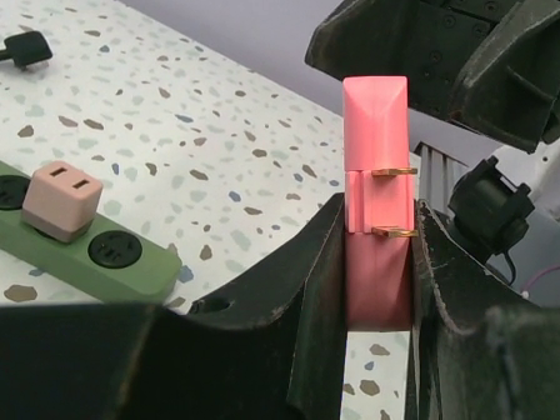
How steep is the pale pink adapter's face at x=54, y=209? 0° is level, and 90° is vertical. 86°.
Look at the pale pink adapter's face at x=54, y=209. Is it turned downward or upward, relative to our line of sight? Down.
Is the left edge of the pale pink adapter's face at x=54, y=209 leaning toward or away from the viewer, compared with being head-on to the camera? Away.
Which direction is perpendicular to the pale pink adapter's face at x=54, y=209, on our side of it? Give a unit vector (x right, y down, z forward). x=-0.32, y=0.48, z=-0.82
